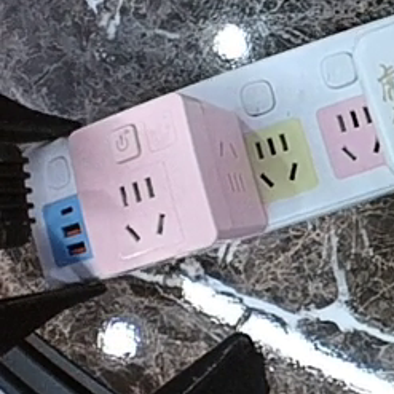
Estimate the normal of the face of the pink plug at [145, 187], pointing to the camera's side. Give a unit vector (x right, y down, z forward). (-0.45, -0.02, -0.89)
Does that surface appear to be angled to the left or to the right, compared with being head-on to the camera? left
